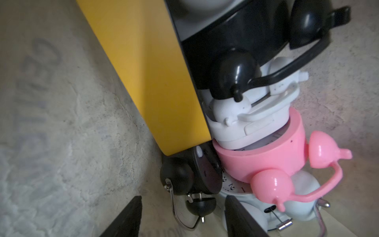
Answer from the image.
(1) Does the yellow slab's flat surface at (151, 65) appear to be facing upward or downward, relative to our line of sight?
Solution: downward
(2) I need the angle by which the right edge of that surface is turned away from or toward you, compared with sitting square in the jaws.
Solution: 6 degrees away from me
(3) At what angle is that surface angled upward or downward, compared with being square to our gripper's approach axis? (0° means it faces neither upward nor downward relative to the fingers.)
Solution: 5 degrees downward
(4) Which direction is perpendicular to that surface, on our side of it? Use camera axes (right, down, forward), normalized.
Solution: (0.13, 0.49, -0.86)
